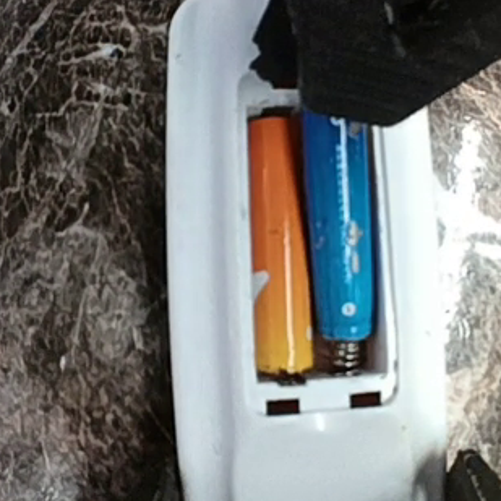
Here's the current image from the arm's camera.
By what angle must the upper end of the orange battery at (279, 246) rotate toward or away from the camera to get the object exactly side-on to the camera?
Turn it 5 degrees toward the camera.
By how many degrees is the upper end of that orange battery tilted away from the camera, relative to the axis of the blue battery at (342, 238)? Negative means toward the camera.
7
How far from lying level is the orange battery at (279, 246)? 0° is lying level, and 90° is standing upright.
1 degree.
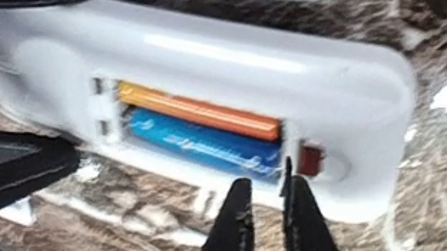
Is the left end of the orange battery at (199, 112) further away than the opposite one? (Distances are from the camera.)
Yep.
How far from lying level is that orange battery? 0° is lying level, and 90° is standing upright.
1 degree.
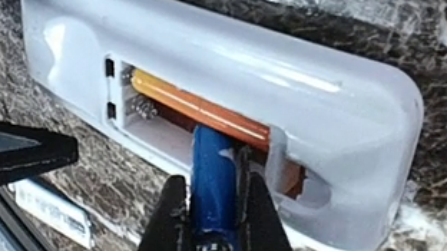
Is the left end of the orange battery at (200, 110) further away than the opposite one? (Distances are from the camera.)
Yep.
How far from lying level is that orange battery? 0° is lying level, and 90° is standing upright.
1 degree.
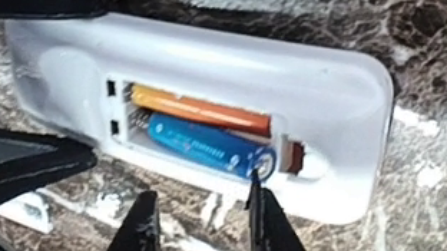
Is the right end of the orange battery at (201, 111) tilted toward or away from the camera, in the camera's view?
Toward.
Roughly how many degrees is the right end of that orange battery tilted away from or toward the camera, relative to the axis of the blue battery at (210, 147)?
2 degrees away.
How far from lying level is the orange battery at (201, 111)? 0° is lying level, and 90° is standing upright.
2 degrees.
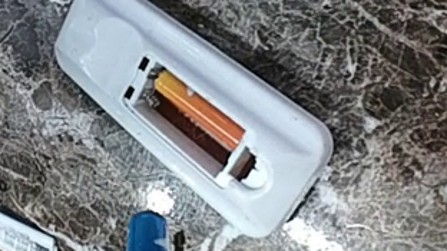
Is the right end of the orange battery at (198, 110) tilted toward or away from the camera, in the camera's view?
Toward.
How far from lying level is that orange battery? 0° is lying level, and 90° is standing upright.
0 degrees.
